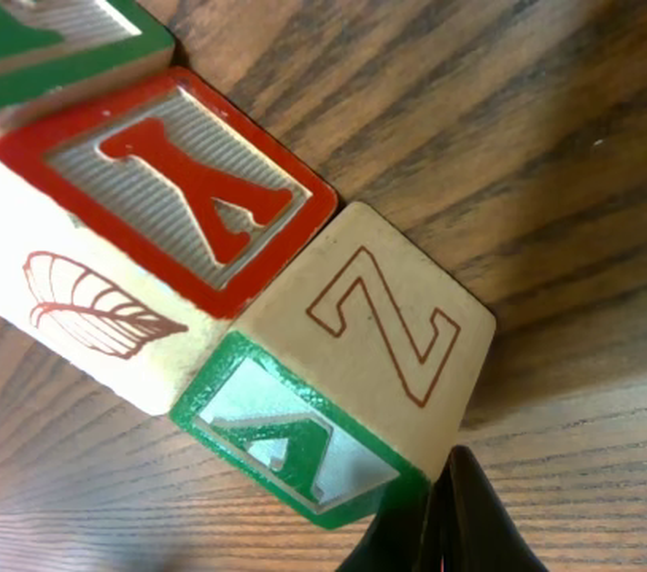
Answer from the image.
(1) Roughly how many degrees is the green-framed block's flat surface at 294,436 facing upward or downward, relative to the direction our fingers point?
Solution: down by 8°
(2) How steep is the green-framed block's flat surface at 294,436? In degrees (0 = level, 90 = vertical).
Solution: 7°
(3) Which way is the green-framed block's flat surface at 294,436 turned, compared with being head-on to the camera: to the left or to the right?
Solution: left
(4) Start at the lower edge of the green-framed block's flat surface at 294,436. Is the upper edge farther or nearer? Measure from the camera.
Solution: nearer
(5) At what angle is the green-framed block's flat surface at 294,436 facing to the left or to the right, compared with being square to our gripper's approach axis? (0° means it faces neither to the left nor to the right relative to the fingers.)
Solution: left by 12°
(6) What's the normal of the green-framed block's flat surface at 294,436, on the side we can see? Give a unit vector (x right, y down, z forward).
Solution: (-0.39, 0.53, -0.75)
